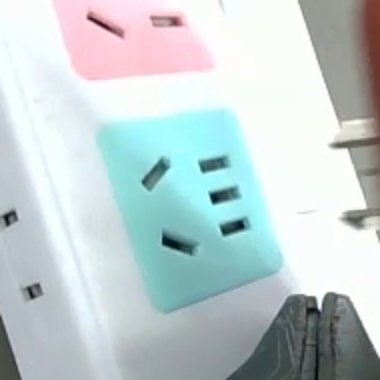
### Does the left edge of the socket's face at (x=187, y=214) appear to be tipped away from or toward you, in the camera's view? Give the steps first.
Normal (right, down, forward): [0.59, -0.27, -0.76]
Result: toward

